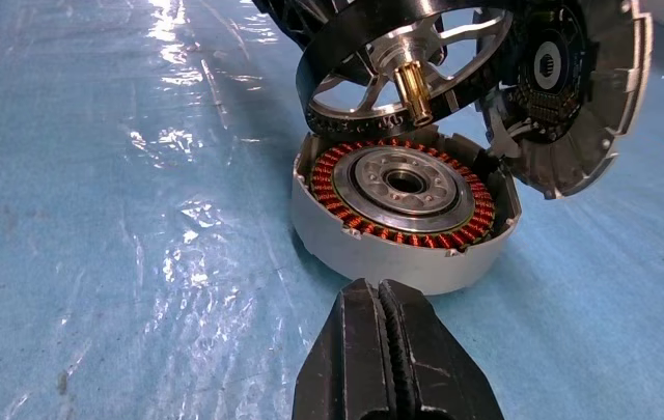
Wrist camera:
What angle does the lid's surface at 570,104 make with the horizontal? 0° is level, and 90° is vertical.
79°
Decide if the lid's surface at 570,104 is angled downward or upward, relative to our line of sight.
Downward
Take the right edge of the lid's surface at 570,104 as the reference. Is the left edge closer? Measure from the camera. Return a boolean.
False
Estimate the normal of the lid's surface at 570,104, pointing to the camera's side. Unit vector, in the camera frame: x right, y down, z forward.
(-0.97, 0.20, -0.12)
